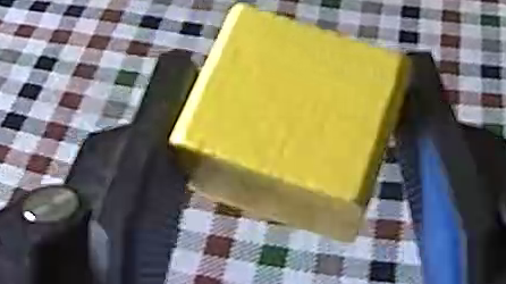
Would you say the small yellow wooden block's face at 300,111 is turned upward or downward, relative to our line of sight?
Up.

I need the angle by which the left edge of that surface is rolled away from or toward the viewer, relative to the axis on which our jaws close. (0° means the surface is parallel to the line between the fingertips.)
1 deg away.

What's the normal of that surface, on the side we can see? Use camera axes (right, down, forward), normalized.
(-0.05, -0.31, -0.95)

